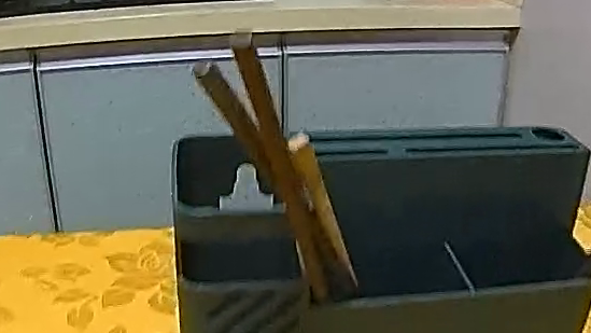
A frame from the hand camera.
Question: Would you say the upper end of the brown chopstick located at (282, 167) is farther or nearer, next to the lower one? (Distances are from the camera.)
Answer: nearer

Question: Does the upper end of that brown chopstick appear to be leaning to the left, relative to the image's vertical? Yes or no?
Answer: yes

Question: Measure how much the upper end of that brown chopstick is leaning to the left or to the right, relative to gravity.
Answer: 14 degrees left

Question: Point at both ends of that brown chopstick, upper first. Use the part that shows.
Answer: (238, 34) and (323, 301)

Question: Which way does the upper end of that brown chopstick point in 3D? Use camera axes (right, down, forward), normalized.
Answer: x=-0.20, y=-0.67, z=-0.72

